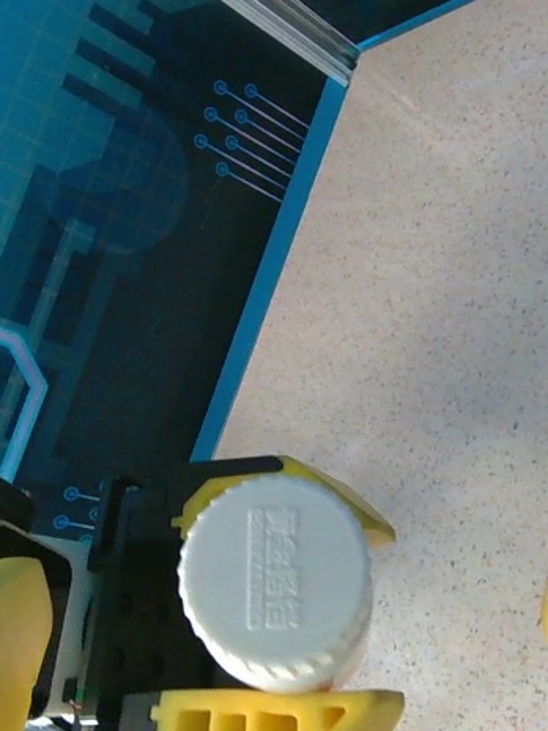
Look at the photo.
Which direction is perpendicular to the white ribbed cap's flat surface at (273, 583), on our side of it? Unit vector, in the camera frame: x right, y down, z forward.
[-0.09, -0.50, -0.86]
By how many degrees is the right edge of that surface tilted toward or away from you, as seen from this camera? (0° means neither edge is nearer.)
6 degrees toward me
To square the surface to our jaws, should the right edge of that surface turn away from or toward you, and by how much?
turn it 4 degrees away from me
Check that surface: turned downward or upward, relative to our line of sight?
upward
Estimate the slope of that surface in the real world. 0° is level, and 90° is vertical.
48 degrees
